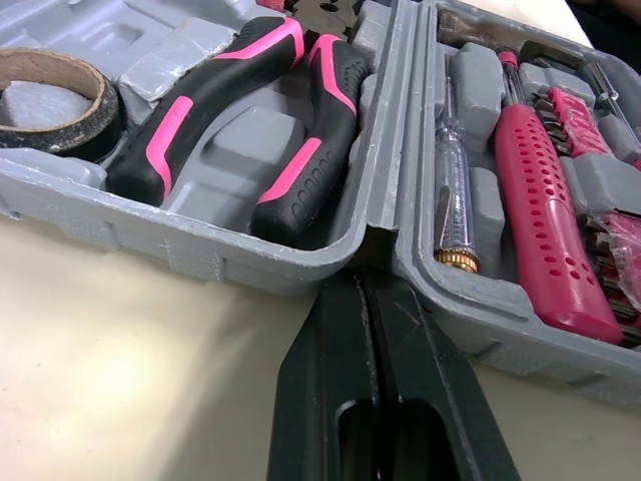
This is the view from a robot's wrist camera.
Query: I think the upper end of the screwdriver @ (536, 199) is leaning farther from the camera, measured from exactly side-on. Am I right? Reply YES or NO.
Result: YES
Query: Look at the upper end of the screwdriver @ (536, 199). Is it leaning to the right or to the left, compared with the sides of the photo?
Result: Left.
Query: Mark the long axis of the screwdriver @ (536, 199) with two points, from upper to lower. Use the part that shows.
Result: (497, 54) and (573, 348)
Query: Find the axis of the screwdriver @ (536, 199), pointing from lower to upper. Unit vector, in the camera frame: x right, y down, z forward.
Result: x=0.19, y=-0.73, z=0.66
